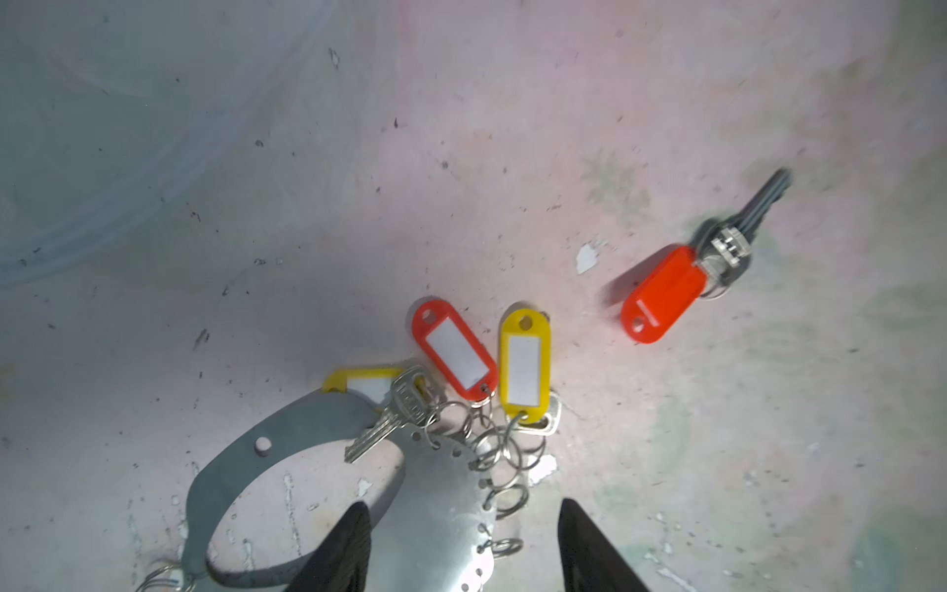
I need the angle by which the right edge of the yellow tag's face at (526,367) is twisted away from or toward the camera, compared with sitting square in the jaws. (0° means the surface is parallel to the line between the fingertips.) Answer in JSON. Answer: {"direction": "toward", "degrees": 6}
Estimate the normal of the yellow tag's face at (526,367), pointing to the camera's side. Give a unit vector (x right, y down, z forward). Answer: (-0.05, 0.00, -1.00)
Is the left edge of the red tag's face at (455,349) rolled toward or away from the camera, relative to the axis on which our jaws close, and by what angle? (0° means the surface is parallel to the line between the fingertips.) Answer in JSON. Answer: {"direction": "away", "degrees": 3}
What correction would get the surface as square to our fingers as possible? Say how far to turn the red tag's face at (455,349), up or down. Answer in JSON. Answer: {"turn": "down", "degrees": 21}
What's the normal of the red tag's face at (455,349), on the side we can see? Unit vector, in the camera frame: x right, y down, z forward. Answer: (0.00, 0.03, -1.00)
